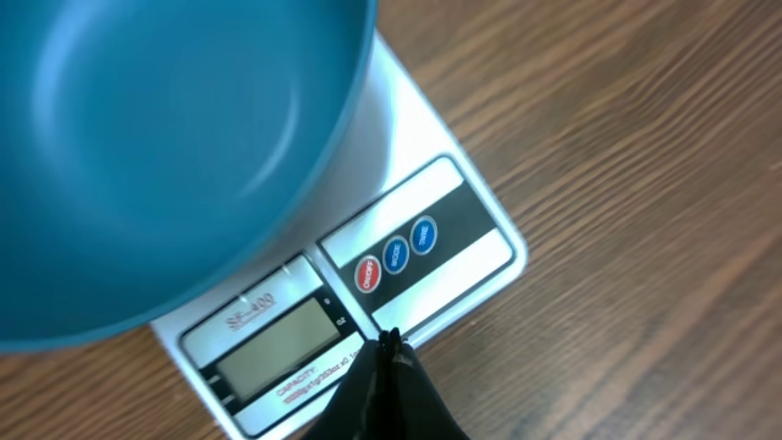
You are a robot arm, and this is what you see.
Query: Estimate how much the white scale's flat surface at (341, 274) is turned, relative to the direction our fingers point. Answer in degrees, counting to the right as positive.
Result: 0
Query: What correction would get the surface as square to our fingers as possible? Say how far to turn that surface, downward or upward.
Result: turn it 27 deg downward
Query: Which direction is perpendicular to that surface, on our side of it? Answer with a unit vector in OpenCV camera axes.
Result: x=0.00, y=-0.01, z=-1.00
